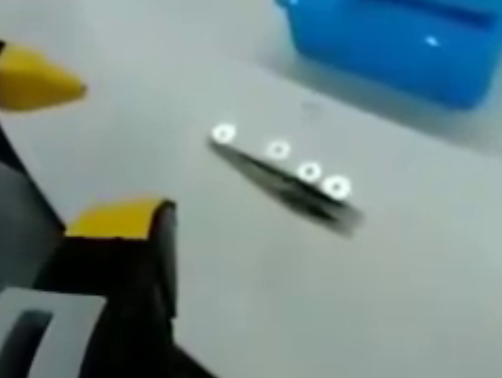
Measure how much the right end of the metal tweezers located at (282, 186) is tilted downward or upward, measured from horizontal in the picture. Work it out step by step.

Ends: right (356, 226); left (210, 141)
Result: 30° down

